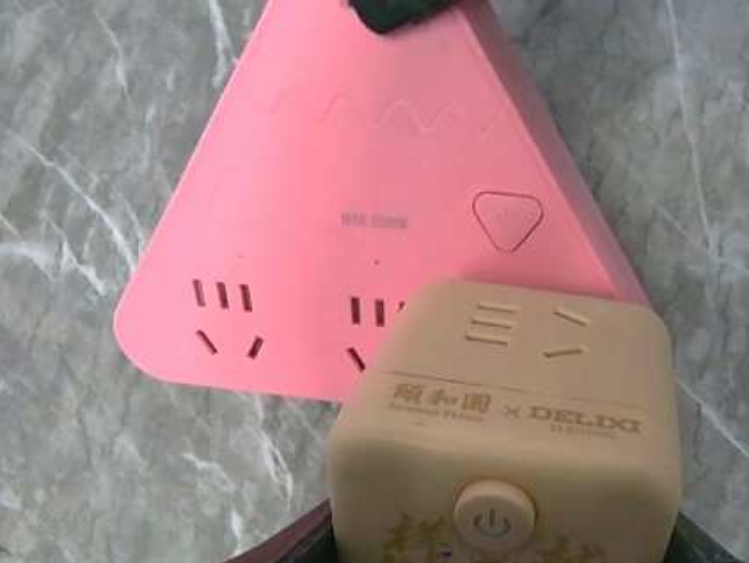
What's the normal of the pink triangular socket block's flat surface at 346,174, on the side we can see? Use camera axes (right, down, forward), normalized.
(-0.33, 0.28, -0.90)
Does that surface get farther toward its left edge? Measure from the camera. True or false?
true
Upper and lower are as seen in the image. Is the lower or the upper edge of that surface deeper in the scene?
the lower edge
